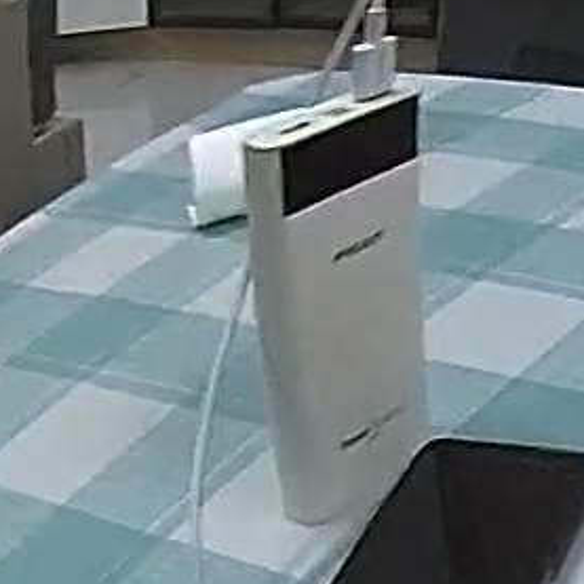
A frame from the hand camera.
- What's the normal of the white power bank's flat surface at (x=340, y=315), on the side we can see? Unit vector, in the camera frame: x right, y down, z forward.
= x=0.57, y=0.22, z=-0.79
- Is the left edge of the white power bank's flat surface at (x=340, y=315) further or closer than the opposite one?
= Closer
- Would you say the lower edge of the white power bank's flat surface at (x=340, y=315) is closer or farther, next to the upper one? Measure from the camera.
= Farther
